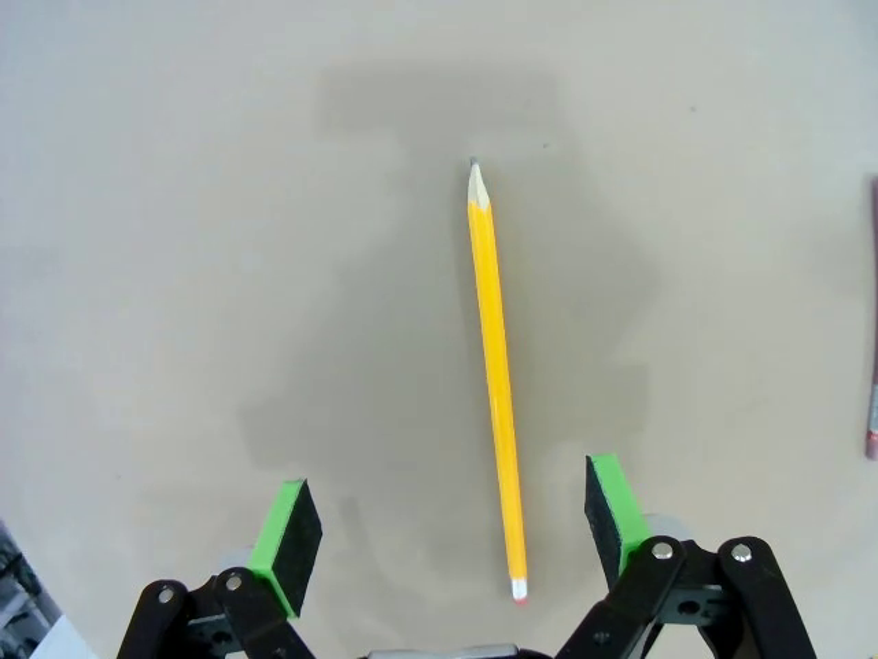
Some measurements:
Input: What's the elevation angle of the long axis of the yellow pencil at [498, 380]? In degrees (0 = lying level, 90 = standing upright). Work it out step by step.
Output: Ends: upper [471, 158]; lower [518, 602]
Axis, lower to upper (right, down, forward): (-0.14, -0.95, -0.26)
Up: (-0.04, 0.27, -0.96)
Result: 0 degrees
